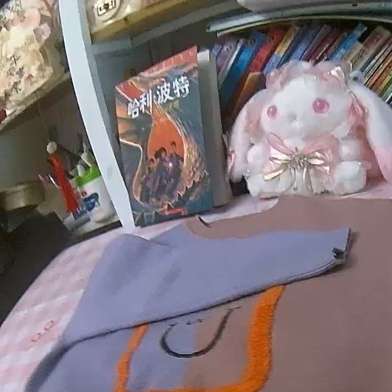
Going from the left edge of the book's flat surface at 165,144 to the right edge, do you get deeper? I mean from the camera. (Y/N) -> N
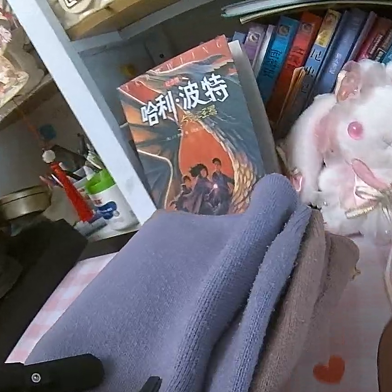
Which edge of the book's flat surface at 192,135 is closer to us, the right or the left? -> Right
